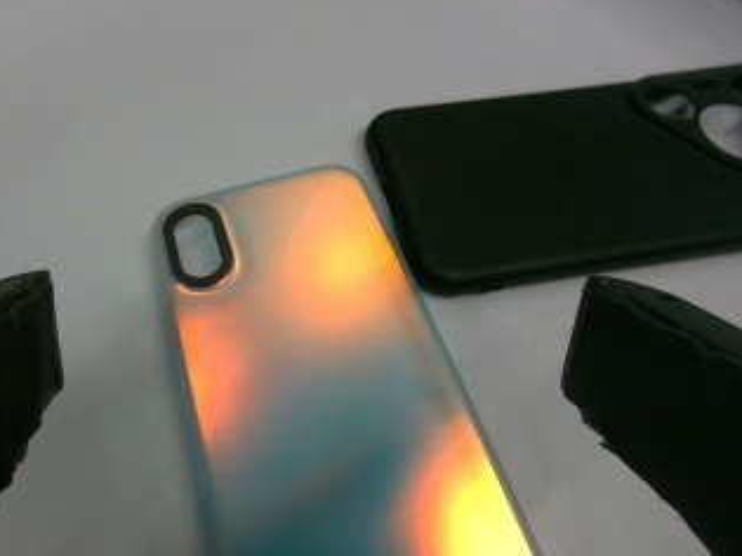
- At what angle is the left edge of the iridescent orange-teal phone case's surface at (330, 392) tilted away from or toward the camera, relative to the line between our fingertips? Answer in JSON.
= {"direction": "none", "degrees": 0}
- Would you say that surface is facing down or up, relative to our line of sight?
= up
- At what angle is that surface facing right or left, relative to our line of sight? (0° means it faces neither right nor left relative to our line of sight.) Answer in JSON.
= {"direction": "right", "degrees": 7}
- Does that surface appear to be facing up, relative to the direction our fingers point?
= yes
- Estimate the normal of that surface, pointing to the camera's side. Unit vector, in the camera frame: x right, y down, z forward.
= [0.19, -0.45, -0.87]
